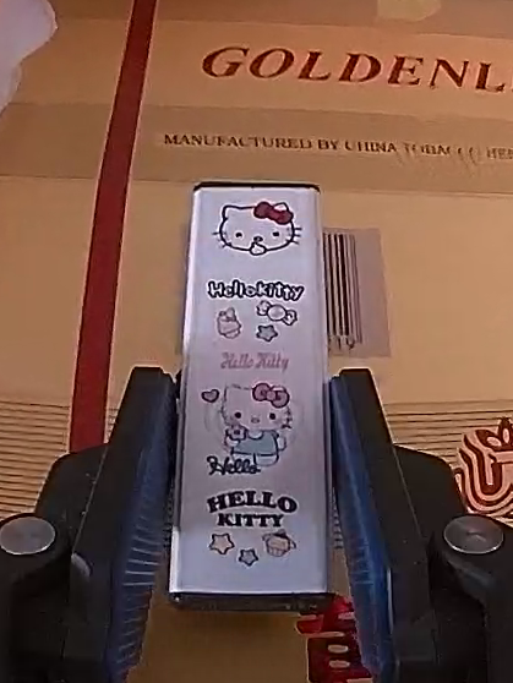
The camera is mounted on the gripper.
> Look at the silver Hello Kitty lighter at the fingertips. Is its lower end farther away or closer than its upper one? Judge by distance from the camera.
Closer
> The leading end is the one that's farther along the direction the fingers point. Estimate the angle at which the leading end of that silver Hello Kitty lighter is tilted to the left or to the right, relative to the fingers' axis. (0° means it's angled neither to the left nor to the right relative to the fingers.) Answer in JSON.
{"direction": "none", "degrees": 0}
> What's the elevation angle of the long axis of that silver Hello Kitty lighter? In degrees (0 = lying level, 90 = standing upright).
2°
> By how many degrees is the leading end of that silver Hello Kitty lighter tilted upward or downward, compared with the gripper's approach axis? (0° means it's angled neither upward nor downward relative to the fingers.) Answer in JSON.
{"direction": "up", "degrees": 35}
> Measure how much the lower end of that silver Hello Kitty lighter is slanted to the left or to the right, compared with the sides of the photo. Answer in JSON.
{"direction": "none", "degrees": 0}
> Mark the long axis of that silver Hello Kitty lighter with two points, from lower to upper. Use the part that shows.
257,609 and 257,185
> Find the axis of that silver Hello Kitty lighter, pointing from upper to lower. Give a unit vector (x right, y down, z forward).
x=0.00, y=0.88, z=-0.48
